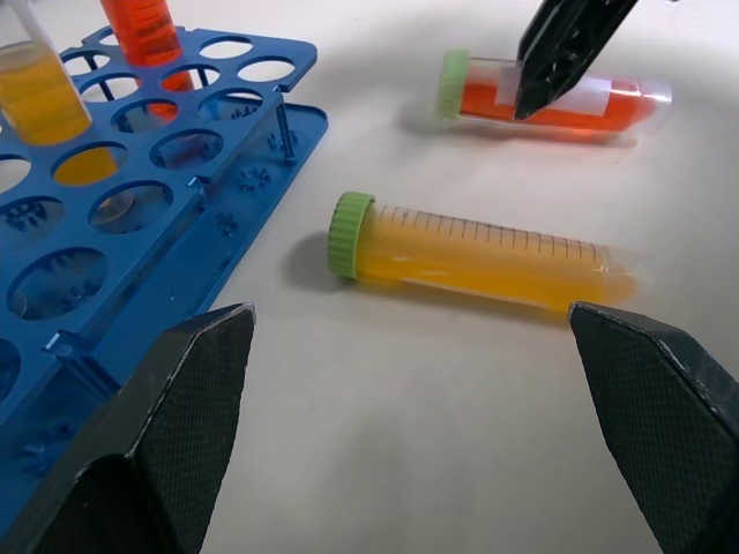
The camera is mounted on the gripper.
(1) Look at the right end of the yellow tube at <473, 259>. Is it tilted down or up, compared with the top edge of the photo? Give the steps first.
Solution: Ends: right <638, 285>; left <328, 235>
Result: down
